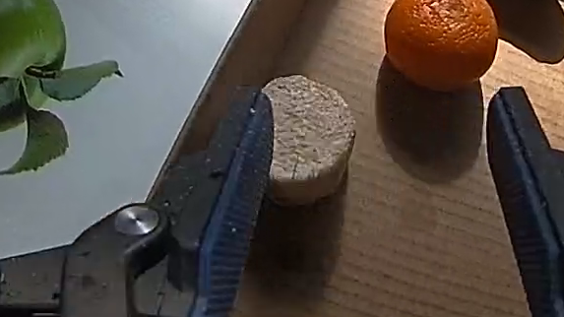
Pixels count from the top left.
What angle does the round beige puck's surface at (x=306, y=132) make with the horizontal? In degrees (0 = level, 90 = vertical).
6 degrees
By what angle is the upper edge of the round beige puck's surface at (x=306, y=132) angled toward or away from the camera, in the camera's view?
23 degrees away from the camera
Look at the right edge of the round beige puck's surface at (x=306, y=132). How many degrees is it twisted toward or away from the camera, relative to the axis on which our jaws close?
11 degrees away from the camera
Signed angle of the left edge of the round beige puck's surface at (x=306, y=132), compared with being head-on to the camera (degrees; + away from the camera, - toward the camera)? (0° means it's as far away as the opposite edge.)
-6
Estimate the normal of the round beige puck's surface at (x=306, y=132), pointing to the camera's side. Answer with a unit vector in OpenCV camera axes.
(0.07, -0.35, -0.93)
